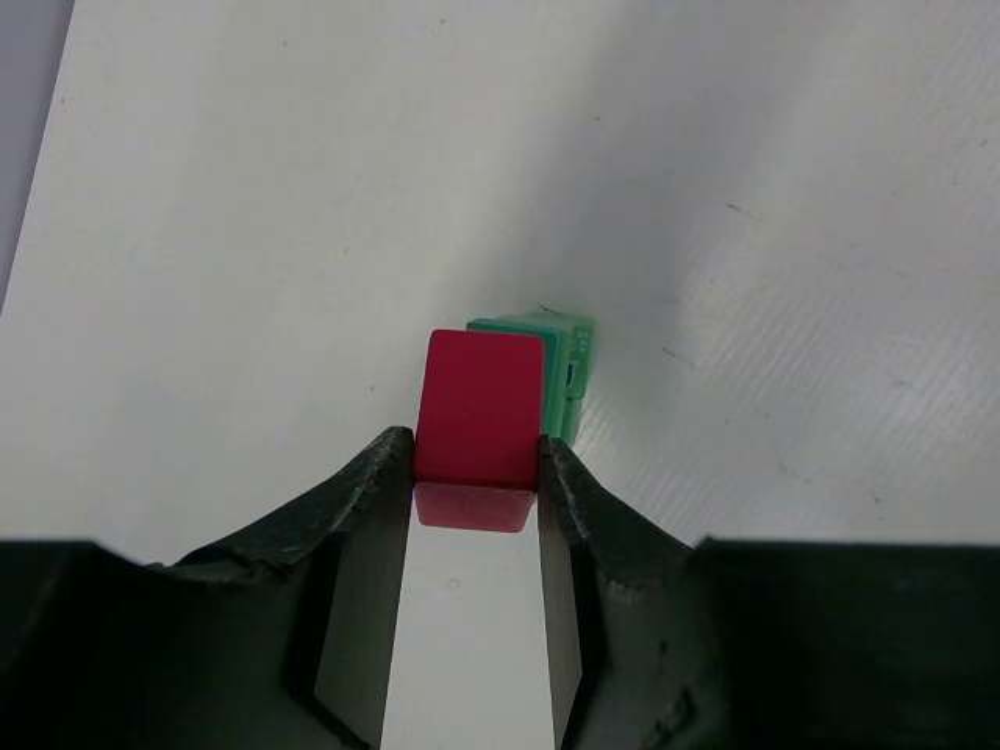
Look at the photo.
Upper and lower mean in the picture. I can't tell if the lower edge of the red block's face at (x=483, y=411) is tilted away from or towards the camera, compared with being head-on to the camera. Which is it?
Towards
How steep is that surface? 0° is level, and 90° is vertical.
41°
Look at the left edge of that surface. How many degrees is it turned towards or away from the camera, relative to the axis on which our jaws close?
4° towards
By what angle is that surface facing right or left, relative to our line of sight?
3° right
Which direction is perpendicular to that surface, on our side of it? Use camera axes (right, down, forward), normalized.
(0.07, -0.45, -0.89)
